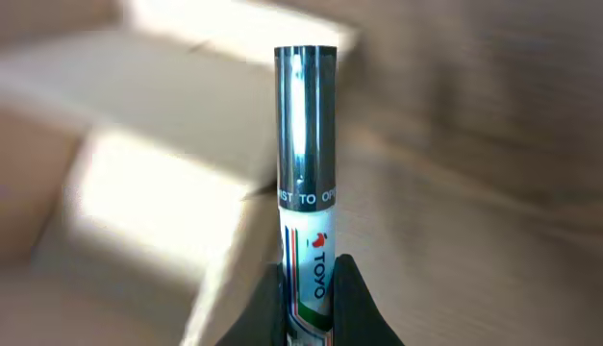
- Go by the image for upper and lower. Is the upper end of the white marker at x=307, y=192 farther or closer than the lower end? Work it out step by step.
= Ends: upper x=306, y=46; lower x=309, y=345
Axis, lower to upper (right, down, forward): (-0.01, -0.98, -0.18)
Result: closer
